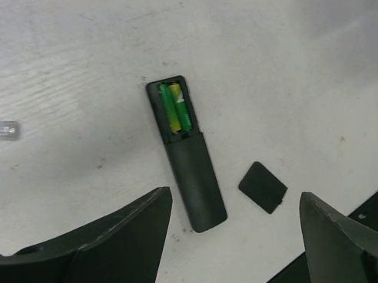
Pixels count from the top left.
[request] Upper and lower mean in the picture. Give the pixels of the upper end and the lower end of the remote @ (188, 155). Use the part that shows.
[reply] (165, 79) and (210, 229)
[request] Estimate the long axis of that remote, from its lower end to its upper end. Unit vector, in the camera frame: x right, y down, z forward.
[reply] [-0.27, -0.95, -0.15]
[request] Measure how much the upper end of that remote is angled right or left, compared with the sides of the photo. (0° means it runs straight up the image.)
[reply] Left by 17°.
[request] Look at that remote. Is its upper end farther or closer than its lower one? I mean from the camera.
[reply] Closer.
